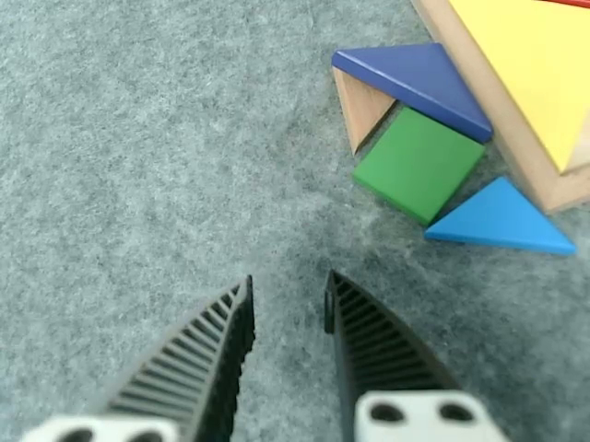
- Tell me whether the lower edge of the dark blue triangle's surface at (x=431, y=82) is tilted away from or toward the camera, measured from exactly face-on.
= Toward the camera
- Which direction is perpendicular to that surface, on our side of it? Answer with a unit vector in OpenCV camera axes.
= [0.05, -0.34, -0.94]
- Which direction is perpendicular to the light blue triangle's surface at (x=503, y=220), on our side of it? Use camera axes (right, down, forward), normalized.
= [-0.14, -0.25, -0.96]
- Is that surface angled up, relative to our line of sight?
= Yes
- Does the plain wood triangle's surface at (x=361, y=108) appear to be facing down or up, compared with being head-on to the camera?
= Up
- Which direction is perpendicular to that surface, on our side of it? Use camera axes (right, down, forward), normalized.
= [-0.12, -0.25, -0.96]
